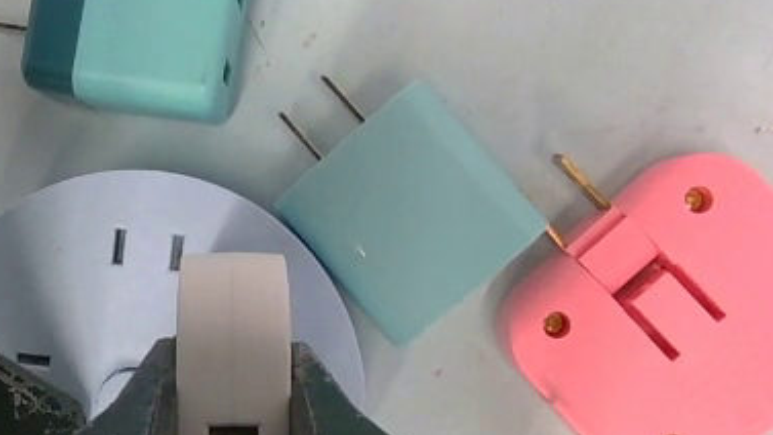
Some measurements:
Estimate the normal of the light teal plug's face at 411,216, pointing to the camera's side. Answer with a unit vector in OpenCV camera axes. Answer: [0.04, -0.04, -1.00]
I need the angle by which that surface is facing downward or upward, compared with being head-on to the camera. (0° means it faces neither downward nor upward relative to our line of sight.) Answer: Upward by 2 degrees
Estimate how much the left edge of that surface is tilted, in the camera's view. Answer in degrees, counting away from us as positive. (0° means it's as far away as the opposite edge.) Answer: -4
